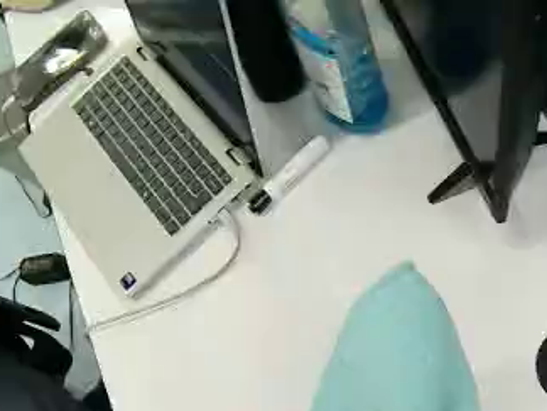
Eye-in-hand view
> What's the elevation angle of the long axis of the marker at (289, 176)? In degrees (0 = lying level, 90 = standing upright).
2°
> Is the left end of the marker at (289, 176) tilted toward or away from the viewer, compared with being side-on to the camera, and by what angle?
toward by 7°
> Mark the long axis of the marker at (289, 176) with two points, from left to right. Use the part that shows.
(251, 211) and (327, 140)
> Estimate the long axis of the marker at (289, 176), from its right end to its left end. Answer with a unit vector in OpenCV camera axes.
x=-0.74, y=0.67, z=-0.05
